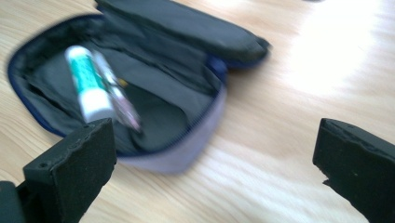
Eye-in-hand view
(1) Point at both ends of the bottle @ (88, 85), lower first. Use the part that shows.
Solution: (101, 121) and (74, 45)
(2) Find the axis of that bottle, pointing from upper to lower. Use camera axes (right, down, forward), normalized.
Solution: (0.50, 0.68, -0.53)
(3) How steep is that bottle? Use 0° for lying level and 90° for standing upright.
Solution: 2°.
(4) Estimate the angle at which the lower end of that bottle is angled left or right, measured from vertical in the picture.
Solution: Right by 19°.
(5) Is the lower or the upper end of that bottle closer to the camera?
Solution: The lower end.
